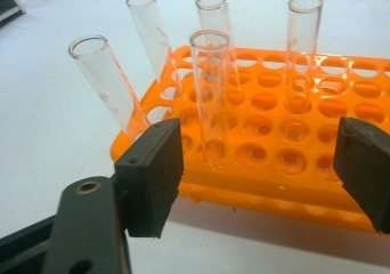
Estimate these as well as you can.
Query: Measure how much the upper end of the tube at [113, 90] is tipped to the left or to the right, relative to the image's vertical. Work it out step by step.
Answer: Ends: upper [81, 37]; lower [141, 135]
Result: left by 31 degrees
